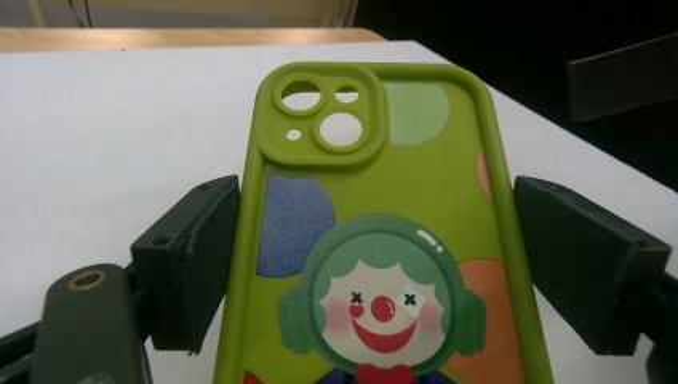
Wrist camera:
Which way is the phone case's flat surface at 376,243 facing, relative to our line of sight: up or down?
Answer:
Up.
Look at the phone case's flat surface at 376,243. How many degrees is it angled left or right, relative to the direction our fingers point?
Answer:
0°.
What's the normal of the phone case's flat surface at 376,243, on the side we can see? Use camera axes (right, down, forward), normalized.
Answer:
(0.01, -0.42, -0.91)
